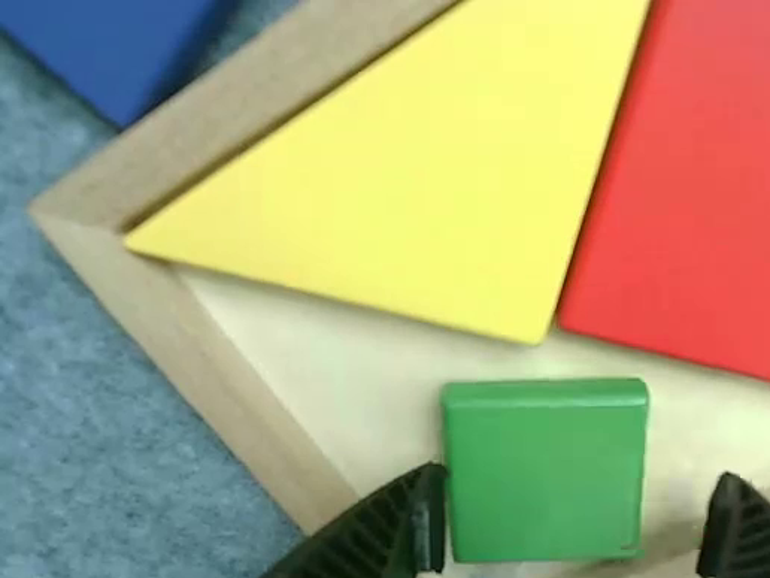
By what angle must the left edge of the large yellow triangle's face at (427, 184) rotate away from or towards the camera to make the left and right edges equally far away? Turn it 7° towards the camera
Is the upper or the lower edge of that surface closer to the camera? Upper
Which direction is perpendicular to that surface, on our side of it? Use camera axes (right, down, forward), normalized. x=-0.17, y=0.31, z=-0.93
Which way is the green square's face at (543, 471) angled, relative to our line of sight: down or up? Down
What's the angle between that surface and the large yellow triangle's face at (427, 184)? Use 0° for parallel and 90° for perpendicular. 1°
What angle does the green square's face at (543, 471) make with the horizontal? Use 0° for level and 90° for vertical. 1°
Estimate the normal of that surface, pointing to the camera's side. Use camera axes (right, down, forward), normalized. x=-0.17, y=0.33, z=-0.93
